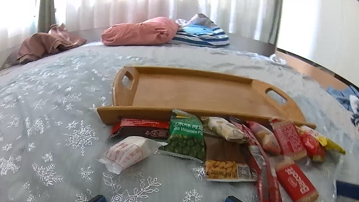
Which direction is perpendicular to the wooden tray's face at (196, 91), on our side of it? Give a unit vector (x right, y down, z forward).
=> x=0.11, y=-0.91, z=-0.41
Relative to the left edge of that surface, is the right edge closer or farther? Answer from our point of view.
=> farther
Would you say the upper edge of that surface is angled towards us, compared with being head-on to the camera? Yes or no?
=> no
